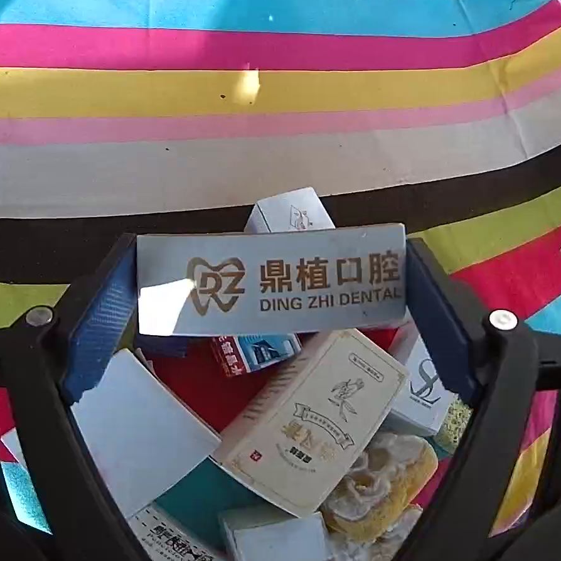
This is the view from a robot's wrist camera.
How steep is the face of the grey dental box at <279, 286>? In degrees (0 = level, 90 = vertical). 27°
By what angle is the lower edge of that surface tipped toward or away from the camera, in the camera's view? 4° away
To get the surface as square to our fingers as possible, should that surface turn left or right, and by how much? turn it 1° right
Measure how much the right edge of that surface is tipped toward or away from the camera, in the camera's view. 1° away
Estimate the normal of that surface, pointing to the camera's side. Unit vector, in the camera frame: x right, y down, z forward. (0.02, 0.06, -1.00)
